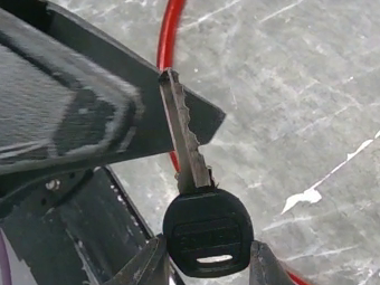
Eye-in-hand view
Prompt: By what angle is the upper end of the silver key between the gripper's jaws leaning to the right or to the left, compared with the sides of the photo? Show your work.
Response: Ends: upper 164,69; lower 199,190
Result: 16° left

